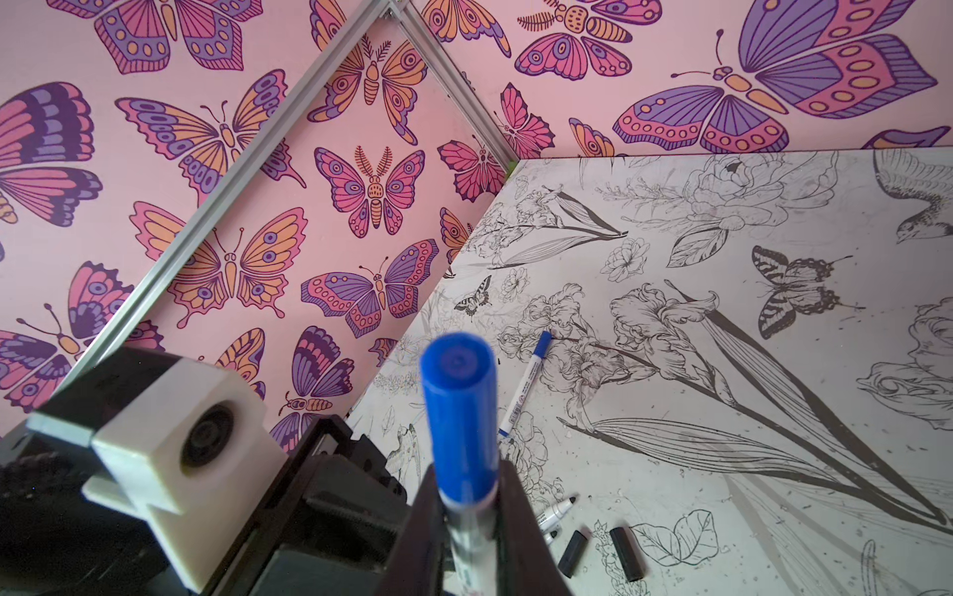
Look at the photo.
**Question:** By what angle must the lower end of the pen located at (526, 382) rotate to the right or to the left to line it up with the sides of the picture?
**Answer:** Turn it right by 24°.

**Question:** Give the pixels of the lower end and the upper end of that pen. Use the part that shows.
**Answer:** (503, 436) and (548, 331)

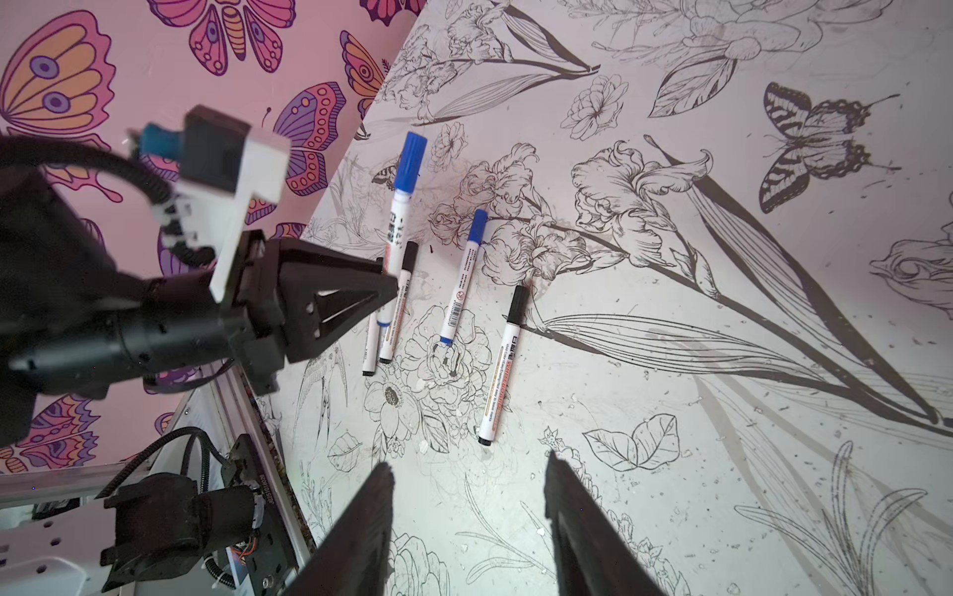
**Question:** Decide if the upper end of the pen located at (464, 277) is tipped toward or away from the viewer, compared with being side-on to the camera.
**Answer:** Away.

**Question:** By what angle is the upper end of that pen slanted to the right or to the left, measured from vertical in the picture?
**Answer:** Right by 16°.

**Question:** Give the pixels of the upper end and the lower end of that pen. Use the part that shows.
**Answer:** (483, 210) and (445, 343)

